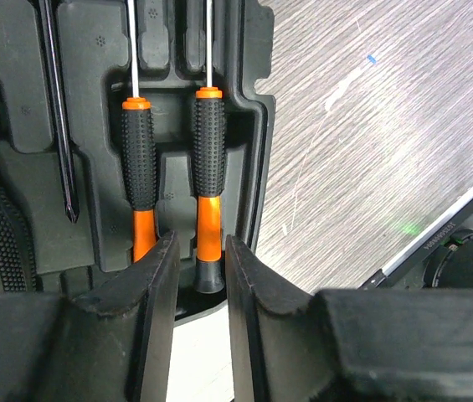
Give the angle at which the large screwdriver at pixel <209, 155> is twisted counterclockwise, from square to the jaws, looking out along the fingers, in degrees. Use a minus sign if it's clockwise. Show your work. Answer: Ends: upper <209, 0>; lower <209, 293>
Axis, lower to upper (right, down, forward): (0.02, -0.95, -0.30)
Fingers: (-0.05, -0.77, 0.64)
Result: 1
